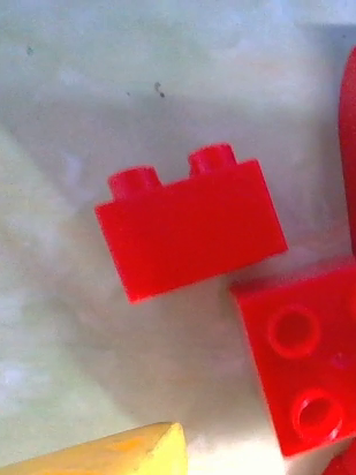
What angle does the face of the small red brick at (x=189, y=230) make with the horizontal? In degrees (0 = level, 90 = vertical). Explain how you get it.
Normal (right, down, forward): (-0.04, 0.00, -1.00)
Up: (-0.05, -0.04, -1.00)
Result: 2 deg
